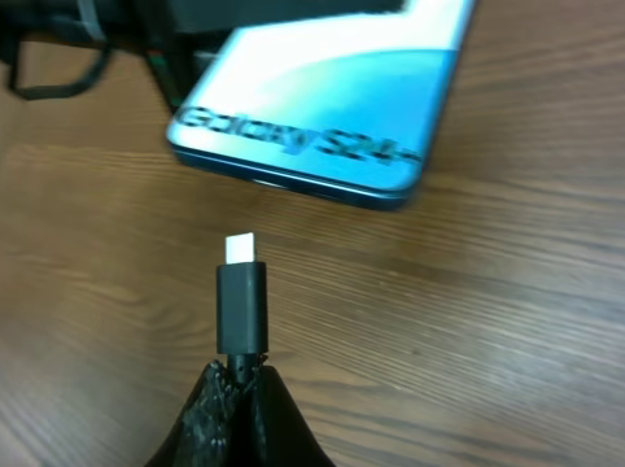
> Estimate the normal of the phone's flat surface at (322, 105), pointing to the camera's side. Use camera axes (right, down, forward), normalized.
(-0.08, -0.51, -0.86)
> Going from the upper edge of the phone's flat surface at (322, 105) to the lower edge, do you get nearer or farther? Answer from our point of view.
nearer
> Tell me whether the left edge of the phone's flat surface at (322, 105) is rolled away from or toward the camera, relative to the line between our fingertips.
away from the camera
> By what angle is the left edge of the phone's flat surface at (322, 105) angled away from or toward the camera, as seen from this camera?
away from the camera by 7°
